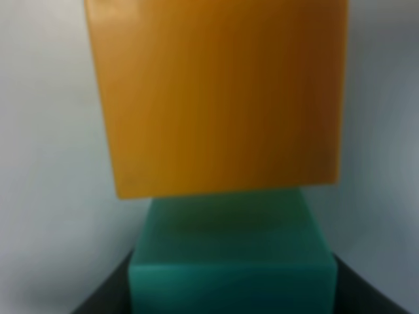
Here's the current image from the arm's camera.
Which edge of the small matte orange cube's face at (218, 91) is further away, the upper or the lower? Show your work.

Normal (right, down, forward): (0.07, 0.30, -0.95)
Result: lower

